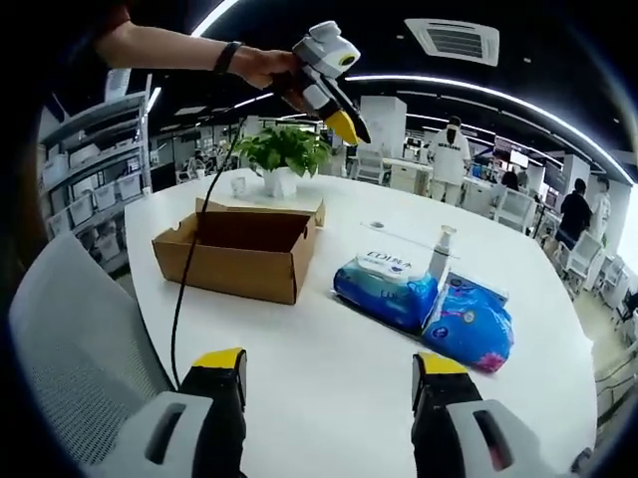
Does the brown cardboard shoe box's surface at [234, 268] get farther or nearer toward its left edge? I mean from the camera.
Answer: Farther.
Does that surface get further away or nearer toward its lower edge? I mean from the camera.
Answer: Further away.
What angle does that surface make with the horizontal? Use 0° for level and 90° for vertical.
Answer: 90°.
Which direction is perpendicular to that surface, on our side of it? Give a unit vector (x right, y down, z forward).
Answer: x=-0.15, y=0.44, z=-0.89
